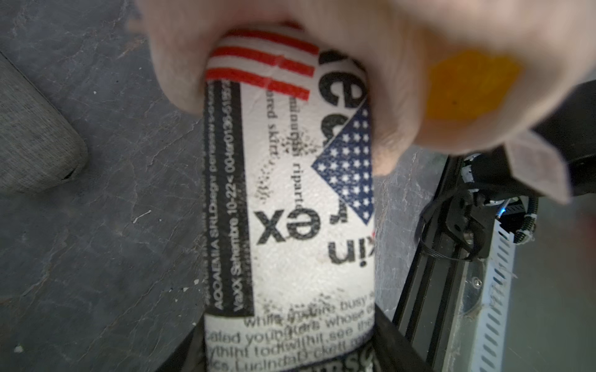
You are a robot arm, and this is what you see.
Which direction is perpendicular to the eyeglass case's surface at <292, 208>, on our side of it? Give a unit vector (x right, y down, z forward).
x=0.19, y=-0.02, z=-0.98

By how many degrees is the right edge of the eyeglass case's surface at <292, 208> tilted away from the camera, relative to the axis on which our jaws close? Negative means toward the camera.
11

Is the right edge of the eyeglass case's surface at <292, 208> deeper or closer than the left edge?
deeper

